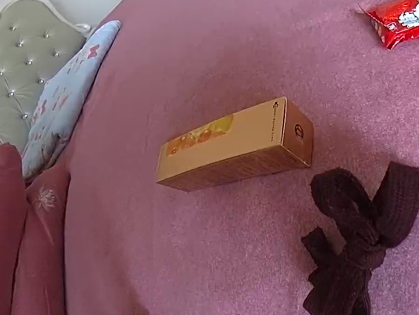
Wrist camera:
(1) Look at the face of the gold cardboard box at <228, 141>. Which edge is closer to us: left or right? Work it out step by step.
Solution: Normal (right, down, forward): (-0.72, -0.31, -0.62)
Result: The right edge
